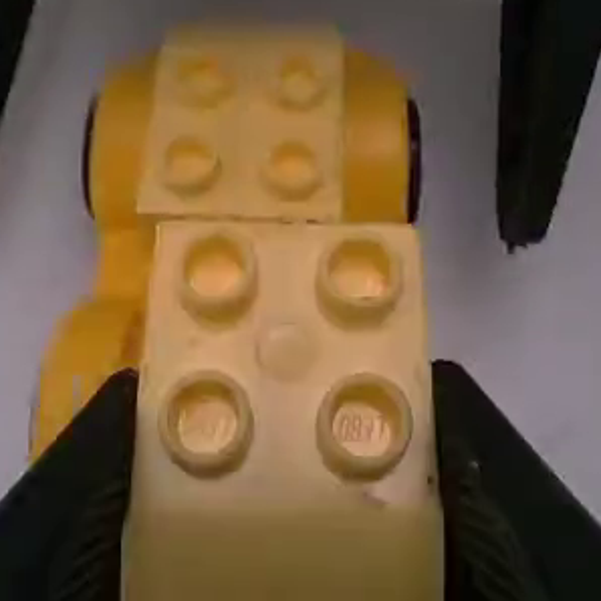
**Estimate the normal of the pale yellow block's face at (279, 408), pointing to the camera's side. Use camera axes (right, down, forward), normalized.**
[0.03, -0.32, -0.95]

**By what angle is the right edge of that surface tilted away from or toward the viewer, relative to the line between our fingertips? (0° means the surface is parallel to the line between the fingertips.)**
Away from the viewer by 1 degree.

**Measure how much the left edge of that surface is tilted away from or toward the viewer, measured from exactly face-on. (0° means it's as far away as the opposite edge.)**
0 degrees.

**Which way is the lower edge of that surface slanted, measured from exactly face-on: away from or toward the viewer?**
Toward the viewer.

